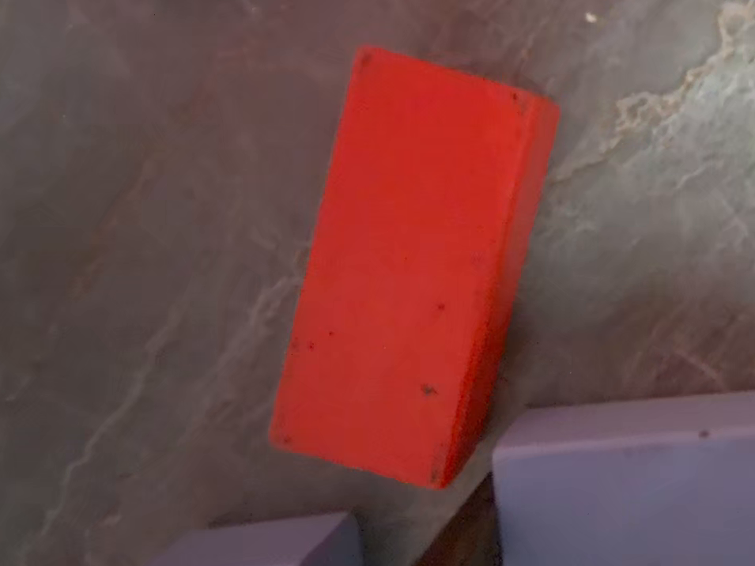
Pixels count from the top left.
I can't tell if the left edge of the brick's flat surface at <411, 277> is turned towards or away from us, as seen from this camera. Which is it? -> Away from us.
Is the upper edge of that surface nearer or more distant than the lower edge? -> Nearer.
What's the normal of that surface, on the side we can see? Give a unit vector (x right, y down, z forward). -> (-0.50, 0.19, -0.84)
